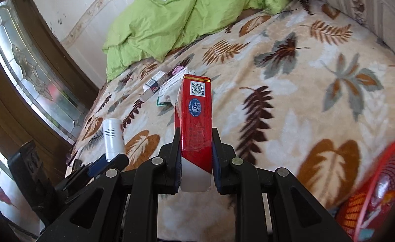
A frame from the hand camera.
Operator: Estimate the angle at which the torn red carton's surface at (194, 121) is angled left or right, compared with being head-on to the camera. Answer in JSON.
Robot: {"direction": "right", "degrees": 12}
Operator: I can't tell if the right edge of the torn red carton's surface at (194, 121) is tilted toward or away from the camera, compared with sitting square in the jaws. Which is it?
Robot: away
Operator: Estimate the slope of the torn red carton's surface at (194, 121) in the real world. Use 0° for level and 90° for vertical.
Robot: 48 deg
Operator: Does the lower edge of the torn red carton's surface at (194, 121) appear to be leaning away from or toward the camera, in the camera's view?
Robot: toward
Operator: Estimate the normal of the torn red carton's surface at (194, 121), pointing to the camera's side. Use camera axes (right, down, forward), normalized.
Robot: x=0.22, y=-0.18, z=-0.96
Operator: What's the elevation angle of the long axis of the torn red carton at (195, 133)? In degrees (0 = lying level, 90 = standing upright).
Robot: 28 deg
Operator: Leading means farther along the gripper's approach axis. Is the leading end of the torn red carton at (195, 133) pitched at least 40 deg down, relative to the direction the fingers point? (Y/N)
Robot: N
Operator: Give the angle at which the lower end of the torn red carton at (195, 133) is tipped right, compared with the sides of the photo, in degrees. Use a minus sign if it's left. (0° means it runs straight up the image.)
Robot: 1
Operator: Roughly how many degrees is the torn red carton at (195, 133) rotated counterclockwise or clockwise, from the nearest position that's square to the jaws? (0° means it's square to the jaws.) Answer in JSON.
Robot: {"direction": "counterclockwise", "degrees": 1}
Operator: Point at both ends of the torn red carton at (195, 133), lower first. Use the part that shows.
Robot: (196, 191) and (194, 74)
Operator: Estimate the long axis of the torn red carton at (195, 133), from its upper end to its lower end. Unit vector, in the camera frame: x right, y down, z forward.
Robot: x=0.02, y=0.99, z=-0.14
